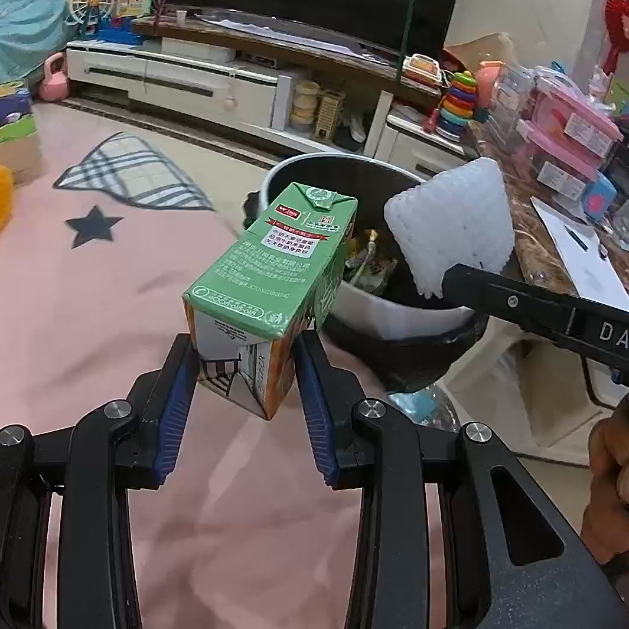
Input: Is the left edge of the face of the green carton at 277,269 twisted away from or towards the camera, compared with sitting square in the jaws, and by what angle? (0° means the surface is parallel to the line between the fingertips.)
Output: 0°.
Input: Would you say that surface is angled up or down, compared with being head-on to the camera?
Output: Up.
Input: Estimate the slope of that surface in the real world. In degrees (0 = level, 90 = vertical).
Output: 8°.
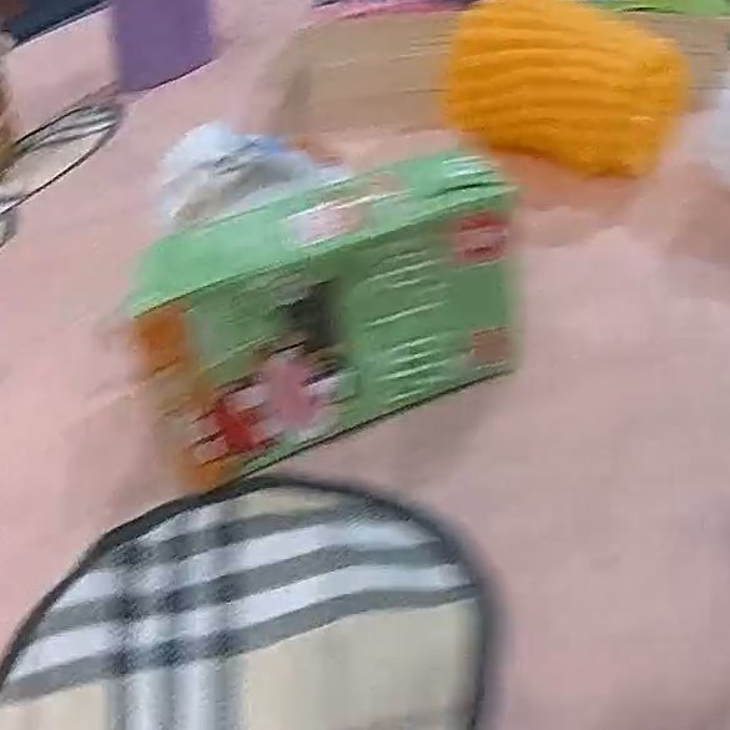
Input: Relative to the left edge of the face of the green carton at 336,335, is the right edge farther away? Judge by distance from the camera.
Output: Yes.
